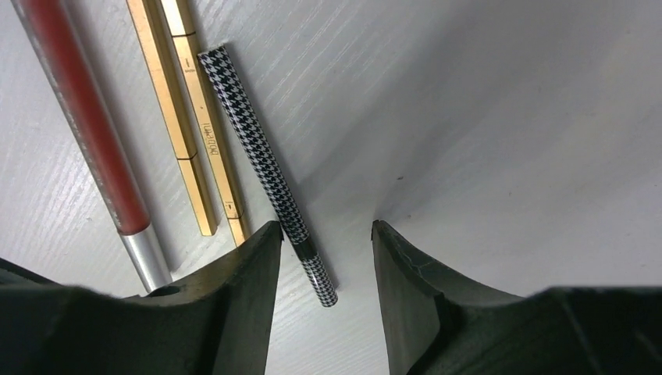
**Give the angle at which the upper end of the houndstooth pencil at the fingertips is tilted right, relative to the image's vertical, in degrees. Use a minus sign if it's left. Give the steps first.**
Ends: upper (x=210, y=49); lower (x=332, y=305)
Result: -25

